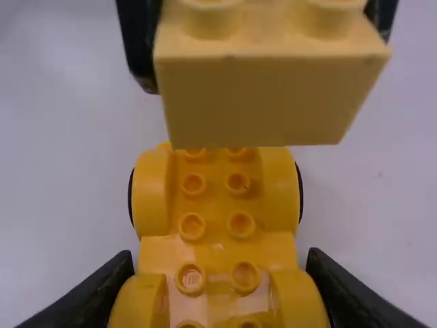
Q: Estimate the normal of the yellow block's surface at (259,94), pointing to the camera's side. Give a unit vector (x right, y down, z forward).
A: x=0.02, y=0.78, z=-0.62
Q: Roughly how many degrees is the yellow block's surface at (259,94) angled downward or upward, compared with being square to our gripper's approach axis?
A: Down by 26°.
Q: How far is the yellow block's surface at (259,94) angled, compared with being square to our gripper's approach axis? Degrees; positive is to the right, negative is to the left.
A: 2
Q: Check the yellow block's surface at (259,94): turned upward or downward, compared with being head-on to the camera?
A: Down.
